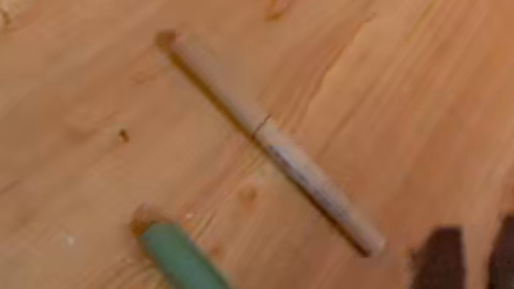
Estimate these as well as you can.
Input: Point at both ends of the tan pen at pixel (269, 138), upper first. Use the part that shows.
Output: (162, 29) and (380, 250)
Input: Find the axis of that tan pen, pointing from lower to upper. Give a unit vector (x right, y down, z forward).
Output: x=-0.74, y=-0.67, z=0.04
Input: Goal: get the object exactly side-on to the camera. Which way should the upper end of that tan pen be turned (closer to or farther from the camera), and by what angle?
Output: turn it closer to the camera by 2°
